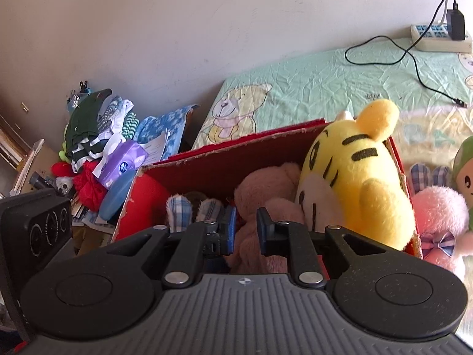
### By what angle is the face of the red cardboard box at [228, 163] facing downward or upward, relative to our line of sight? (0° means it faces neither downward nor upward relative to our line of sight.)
51° down

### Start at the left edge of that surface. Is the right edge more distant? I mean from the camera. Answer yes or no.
No

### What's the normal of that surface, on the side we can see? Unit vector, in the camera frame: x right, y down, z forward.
(-0.16, 0.80, -0.58)

